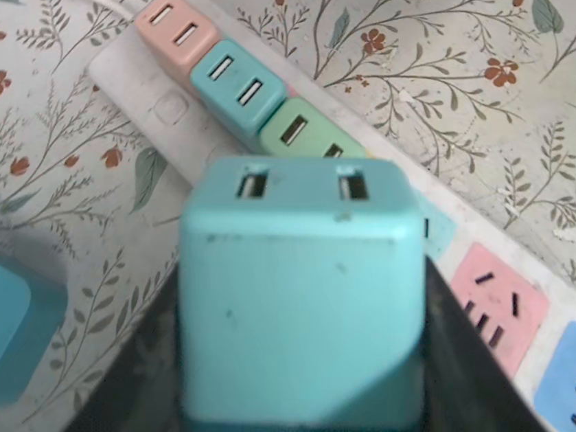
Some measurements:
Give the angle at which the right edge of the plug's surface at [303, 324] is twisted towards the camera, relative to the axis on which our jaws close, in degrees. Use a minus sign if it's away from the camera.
2
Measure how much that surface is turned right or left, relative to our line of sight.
left by 1 degree
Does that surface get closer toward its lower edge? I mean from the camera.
no
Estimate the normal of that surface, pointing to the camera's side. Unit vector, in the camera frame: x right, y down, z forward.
x=-0.05, y=0.42, z=-0.91
